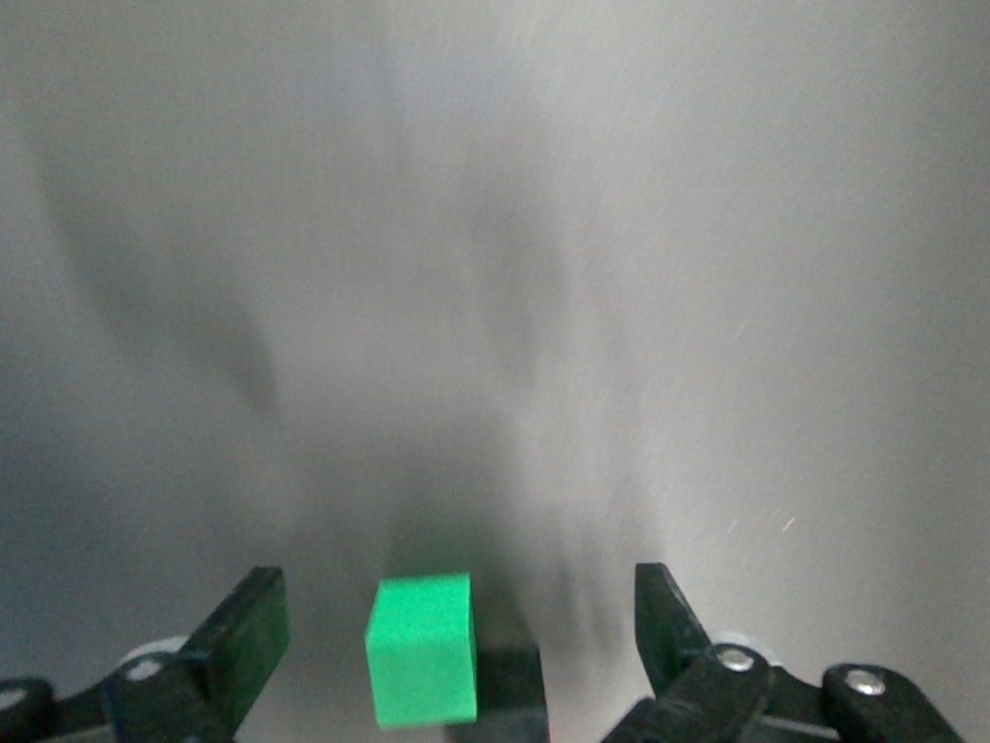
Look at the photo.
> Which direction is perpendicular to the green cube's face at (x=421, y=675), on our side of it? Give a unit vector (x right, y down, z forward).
x=0.05, y=0.15, z=-0.99
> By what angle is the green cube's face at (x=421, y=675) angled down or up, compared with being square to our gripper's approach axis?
4° down.
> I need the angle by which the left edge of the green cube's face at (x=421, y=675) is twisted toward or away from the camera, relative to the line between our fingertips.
3° toward the camera.
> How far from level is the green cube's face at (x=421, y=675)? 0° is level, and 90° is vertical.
4°.
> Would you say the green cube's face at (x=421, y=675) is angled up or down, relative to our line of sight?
Down.
